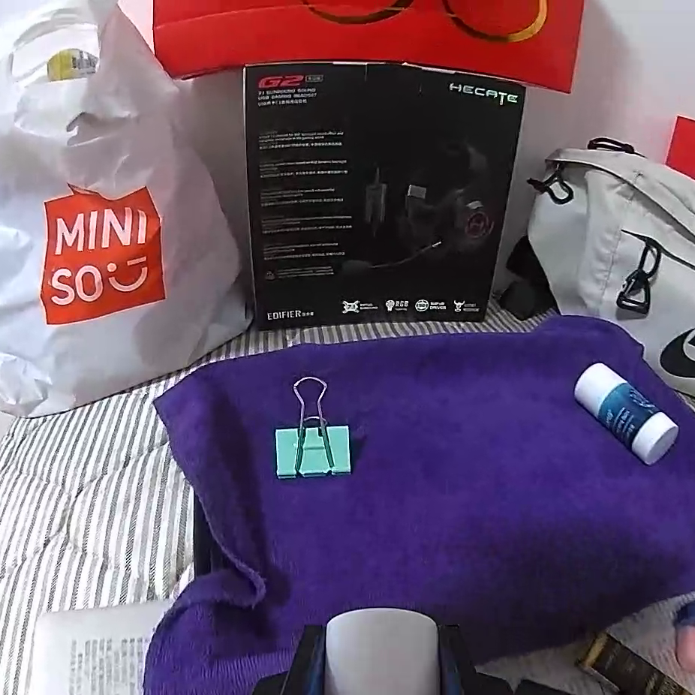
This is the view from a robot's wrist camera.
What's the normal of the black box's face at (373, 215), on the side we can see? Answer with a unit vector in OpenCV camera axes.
x=0.14, y=0.51, z=-0.85
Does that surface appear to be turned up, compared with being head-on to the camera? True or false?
False.
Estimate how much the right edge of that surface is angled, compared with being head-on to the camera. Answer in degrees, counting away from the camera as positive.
11
